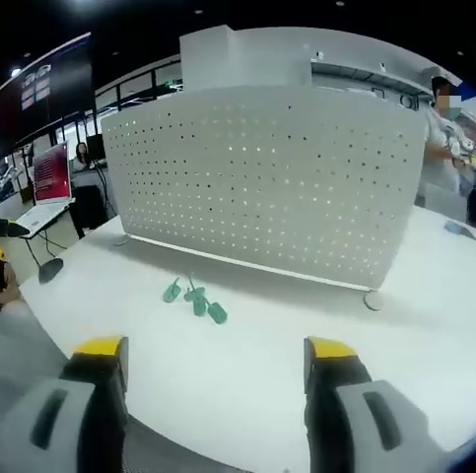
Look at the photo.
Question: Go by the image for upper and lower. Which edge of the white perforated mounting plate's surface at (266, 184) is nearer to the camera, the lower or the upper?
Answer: upper

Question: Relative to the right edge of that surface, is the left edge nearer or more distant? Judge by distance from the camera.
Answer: more distant

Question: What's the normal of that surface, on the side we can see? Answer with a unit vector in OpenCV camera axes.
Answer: [-0.34, 0.49, -0.80]

